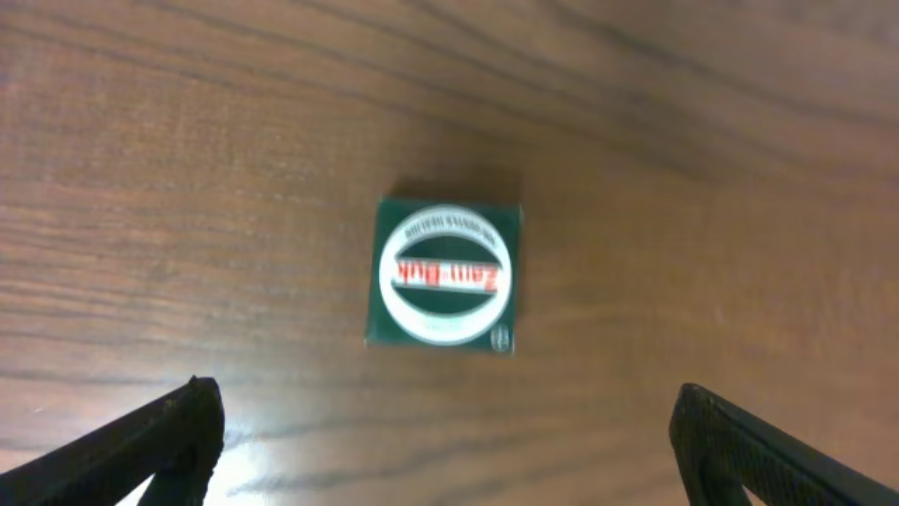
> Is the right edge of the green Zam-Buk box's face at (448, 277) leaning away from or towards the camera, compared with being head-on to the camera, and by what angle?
away by 7 deg
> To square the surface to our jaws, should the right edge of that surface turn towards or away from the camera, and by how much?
turn it towards the camera by 7 deg
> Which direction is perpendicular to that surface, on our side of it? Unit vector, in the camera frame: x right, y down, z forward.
(0.12, -0.03, -0.99)
